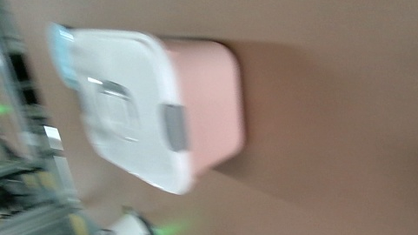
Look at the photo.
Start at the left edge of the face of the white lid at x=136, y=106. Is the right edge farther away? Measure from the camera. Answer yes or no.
No

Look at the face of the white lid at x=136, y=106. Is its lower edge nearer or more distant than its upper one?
More distant

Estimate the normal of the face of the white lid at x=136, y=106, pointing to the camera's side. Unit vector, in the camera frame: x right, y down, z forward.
[-0.79, 0.23, -0.56]

